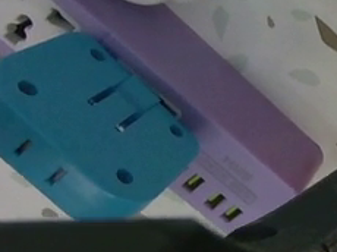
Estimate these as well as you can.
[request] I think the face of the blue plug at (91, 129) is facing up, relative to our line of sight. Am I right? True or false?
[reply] true
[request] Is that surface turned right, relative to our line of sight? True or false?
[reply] true
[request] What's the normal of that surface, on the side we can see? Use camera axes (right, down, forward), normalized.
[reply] (0.60, -0.54, -0.59)
